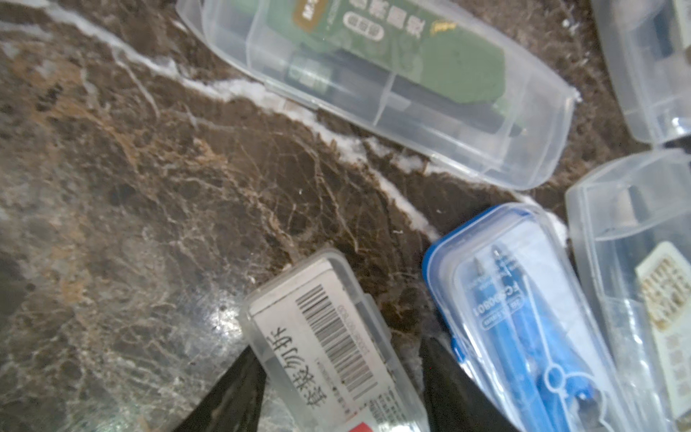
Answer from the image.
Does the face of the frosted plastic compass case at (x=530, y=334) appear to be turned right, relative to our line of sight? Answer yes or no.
yes
